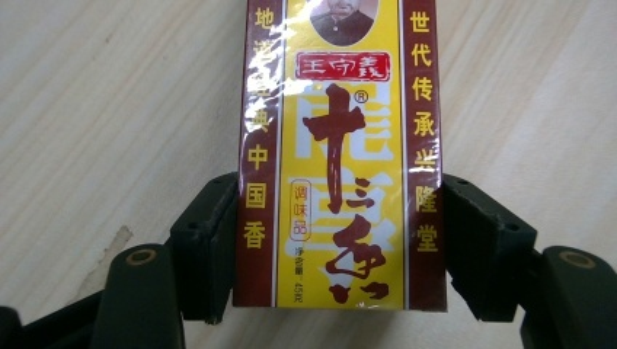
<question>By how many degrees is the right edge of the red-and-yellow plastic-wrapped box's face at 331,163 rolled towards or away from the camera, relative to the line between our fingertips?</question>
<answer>2° towards.</answer>
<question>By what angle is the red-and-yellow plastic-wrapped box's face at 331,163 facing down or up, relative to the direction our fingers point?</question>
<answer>28° up.</answer>
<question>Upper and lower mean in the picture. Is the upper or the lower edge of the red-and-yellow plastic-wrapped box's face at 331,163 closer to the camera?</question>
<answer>Lower.</answer>
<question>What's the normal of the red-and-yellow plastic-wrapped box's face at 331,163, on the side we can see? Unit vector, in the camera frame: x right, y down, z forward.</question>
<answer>x=-0.03, y=-0.19, z=-0.98</answer>
